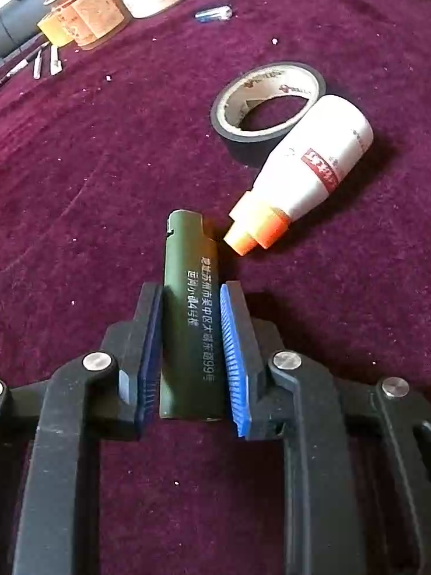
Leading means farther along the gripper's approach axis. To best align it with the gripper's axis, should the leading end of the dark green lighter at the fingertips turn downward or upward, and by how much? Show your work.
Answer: Ends: upper (191,209); lower (193,421)
Axis, lower to upper (right, down, forward): x=-0.05, y=-0.85, z=0.53
Fingers: x=-0.07, y=-0.48, z=0.87
Result: Turn it 29 degrees downward
